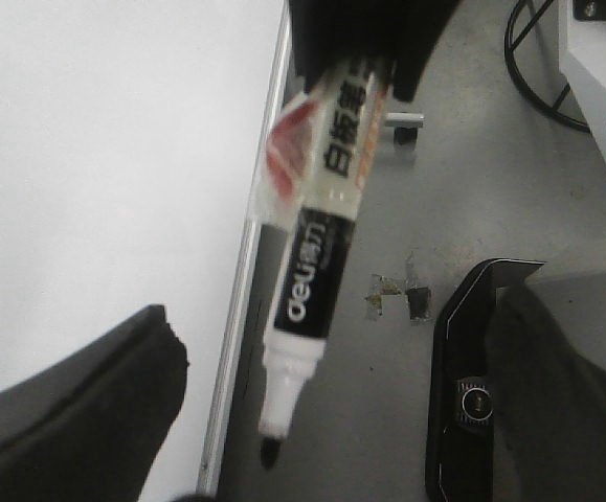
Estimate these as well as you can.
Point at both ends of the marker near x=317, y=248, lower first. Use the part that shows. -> x=270, y=451 and x=361, y=54
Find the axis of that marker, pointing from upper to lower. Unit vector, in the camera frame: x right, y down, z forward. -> [-0.22, 0.97, -0.04]
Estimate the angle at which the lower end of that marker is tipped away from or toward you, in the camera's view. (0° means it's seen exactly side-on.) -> Toward me by 3 degrees
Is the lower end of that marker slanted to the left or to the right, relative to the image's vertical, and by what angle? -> To the left by 13 degrees
